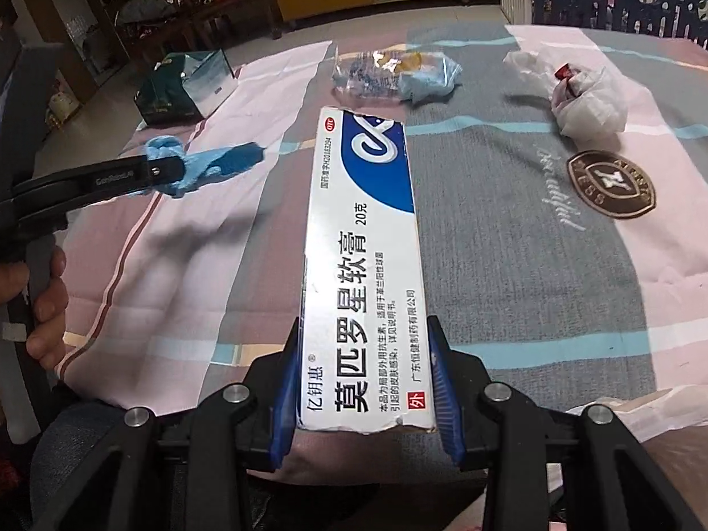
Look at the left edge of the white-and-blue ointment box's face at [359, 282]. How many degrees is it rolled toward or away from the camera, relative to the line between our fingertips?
13 degrees toward
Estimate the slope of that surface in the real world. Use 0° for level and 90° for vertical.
25 degrees
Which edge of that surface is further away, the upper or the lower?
Upper
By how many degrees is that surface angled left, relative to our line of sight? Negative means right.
-12
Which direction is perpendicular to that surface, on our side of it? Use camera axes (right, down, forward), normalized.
[0.19, -0.43, -0.89]
